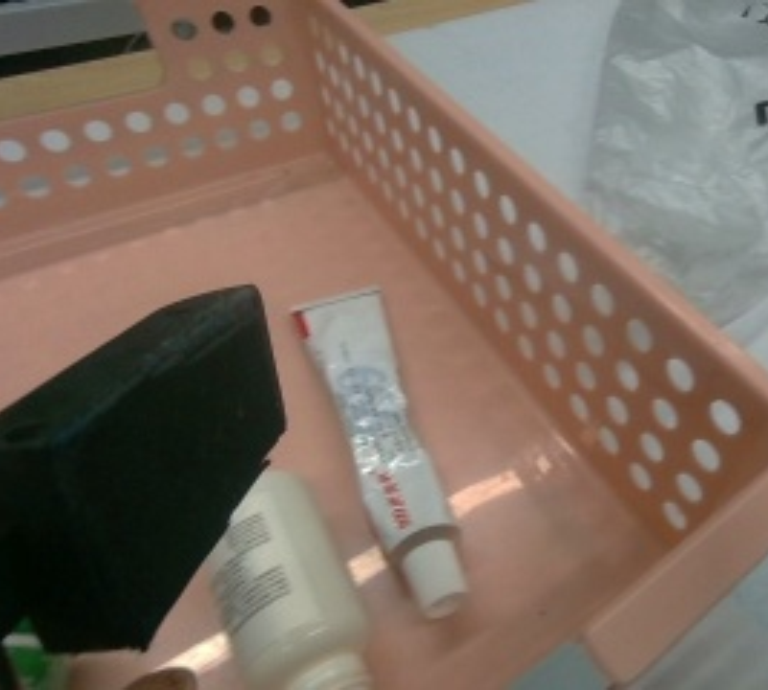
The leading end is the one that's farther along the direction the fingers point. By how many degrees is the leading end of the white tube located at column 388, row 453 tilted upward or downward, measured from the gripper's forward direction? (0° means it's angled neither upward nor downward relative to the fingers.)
upward by 30°
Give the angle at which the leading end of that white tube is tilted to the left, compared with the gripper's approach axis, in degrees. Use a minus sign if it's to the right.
29
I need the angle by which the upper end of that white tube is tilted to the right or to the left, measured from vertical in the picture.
to the left by 19°
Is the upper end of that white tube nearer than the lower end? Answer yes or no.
no
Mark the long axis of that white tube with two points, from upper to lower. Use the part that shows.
column 335, row 296 and column 444, row 615
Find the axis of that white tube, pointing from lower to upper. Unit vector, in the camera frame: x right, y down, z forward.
x=-0.25, y=-0.67, z=0.70
